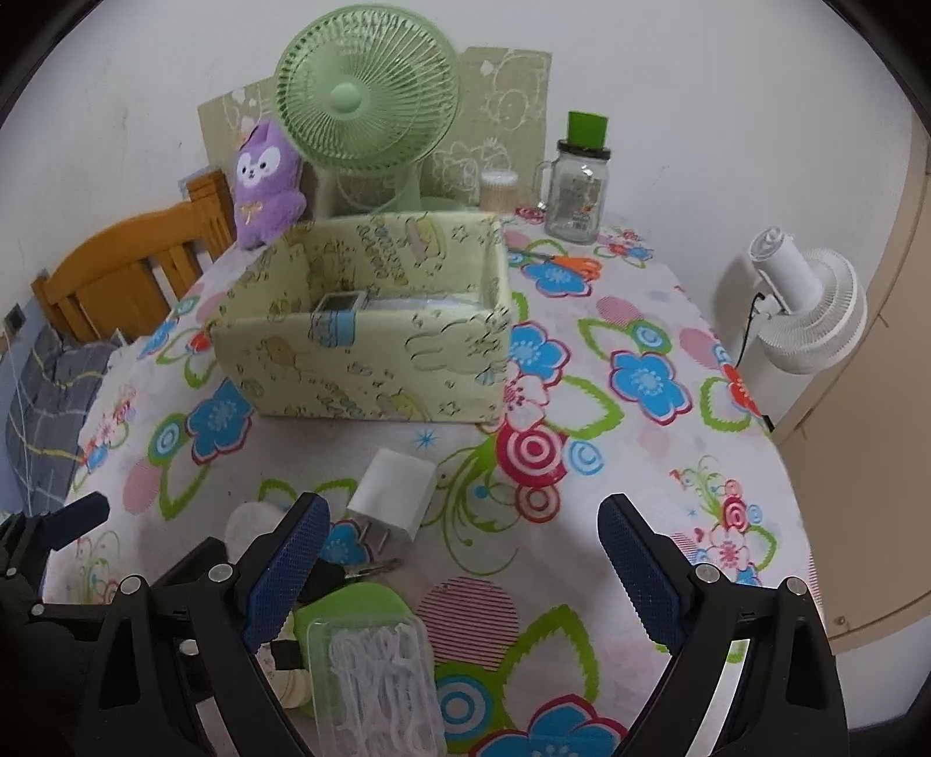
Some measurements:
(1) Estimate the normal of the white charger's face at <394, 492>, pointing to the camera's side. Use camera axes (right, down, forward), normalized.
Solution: (0.02, -0.68, -0.73)
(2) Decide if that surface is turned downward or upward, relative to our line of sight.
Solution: Upward
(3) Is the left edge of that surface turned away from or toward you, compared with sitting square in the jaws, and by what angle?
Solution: 1 deg toward me
